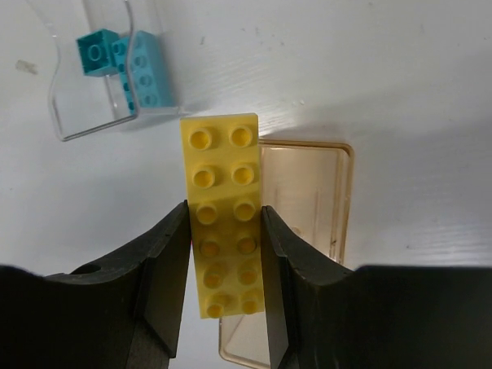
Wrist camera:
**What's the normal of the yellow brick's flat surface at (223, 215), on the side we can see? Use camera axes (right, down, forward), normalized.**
(0.08, 0.25, -0.97)

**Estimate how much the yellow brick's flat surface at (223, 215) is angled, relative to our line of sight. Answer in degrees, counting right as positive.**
1

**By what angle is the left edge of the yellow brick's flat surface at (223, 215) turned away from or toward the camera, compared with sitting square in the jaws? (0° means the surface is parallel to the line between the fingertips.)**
4 degrees toward

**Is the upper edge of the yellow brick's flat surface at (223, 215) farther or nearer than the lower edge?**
nearer

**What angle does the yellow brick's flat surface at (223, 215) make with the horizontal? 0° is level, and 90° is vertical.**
23 degrees

